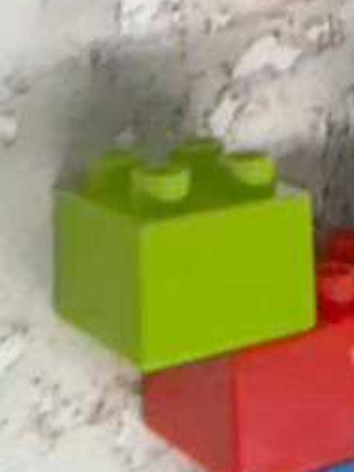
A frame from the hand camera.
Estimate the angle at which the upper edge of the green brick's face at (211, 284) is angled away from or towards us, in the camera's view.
13 degrees towards

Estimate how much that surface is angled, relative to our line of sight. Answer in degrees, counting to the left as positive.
-30

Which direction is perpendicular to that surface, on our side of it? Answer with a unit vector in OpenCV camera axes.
[0.46, 0.18, -0.87]

